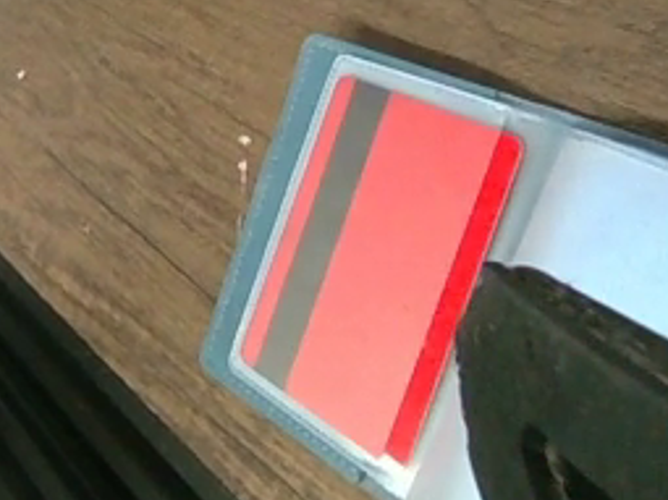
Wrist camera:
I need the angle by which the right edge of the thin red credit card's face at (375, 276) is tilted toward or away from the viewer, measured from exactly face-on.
33 deg toward
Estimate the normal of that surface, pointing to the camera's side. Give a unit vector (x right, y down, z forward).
x=-0.57, y=-0.07, z=-0.82
